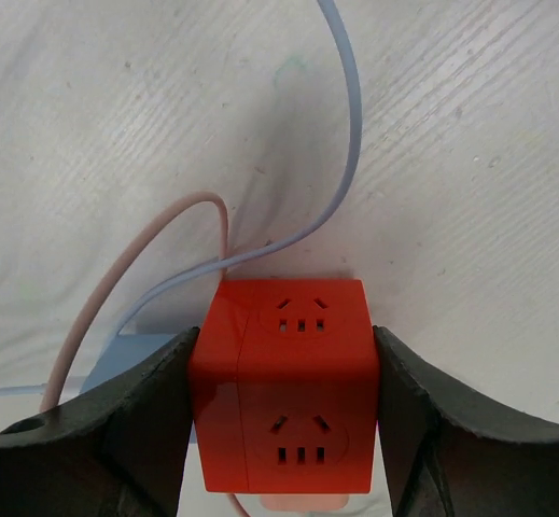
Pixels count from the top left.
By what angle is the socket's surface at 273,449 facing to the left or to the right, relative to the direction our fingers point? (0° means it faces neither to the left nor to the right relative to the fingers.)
1° left.

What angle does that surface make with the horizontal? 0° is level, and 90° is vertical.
5°.

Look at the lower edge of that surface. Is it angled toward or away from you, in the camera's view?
Away.

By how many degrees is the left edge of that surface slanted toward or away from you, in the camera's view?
6° away.

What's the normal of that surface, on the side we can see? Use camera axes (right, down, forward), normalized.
[-0.08, 0.37, -0.93]

